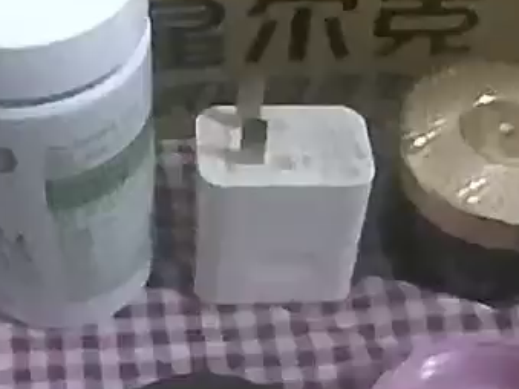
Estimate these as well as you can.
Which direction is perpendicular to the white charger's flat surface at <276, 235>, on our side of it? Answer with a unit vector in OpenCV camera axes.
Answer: (0.08, 0.72, -0.69)
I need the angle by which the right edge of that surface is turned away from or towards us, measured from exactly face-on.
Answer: away by 8°
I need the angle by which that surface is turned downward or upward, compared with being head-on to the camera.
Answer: down by 48°
